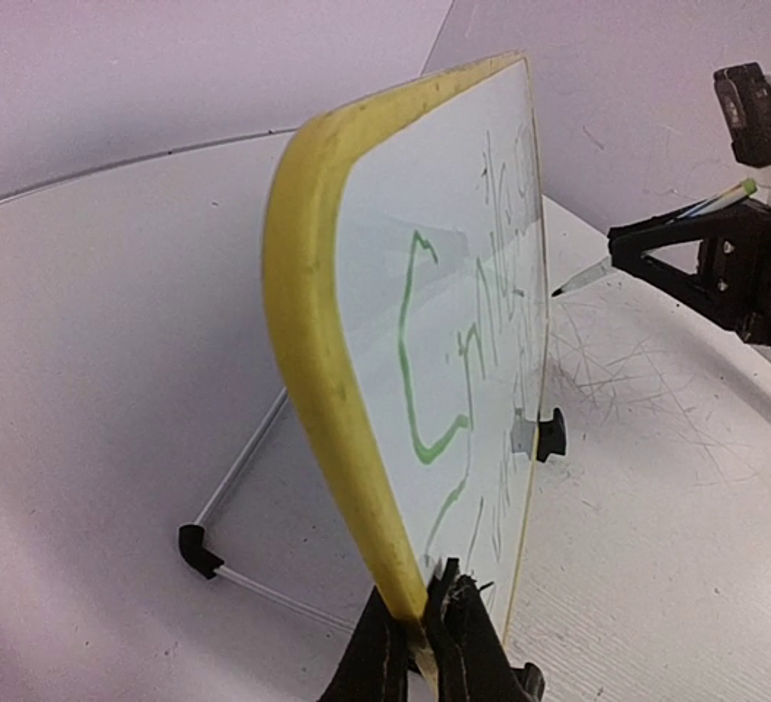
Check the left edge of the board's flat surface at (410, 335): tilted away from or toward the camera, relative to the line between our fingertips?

Toward the camera.

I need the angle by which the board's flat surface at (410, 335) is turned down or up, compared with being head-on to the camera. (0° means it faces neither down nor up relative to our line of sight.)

0°.

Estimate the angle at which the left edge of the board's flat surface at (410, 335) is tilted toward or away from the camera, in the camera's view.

70° toward the camera.

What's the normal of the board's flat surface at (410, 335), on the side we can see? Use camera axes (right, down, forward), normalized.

x=0.92, y=0.01, z=-0.38

